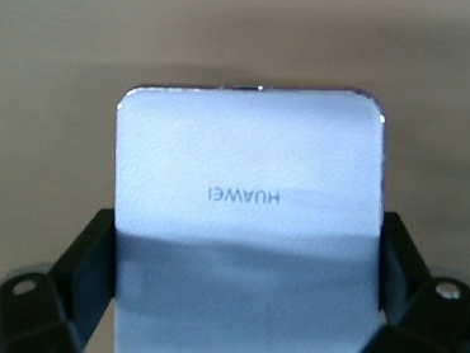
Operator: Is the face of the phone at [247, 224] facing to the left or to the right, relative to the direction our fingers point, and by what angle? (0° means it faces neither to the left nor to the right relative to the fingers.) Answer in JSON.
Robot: {"direction": "left", "degrees": 2}
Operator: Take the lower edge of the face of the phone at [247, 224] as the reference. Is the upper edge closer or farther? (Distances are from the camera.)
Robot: Closer.
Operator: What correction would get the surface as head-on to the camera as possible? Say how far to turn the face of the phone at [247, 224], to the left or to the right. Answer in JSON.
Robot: {"turn": "right", "degrees": 6}
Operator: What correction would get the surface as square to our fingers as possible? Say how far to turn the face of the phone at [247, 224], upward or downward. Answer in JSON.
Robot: {"turn": "down", "degrees": 7}
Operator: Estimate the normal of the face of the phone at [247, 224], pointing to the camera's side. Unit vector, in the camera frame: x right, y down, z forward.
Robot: x=-0.12, y=0.24, z=-0.96
